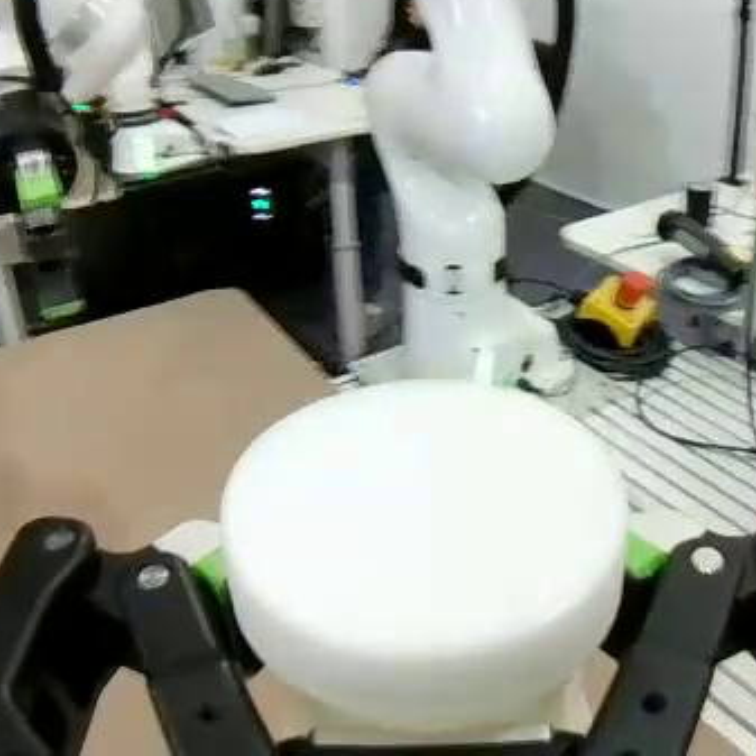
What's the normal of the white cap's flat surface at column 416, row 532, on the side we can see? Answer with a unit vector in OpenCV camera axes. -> x=-0.11, y=-0.81, z=-0.57
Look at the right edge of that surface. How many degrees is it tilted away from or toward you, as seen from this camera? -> toward me by 7°
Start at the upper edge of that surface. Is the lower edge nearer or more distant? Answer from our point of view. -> nearer
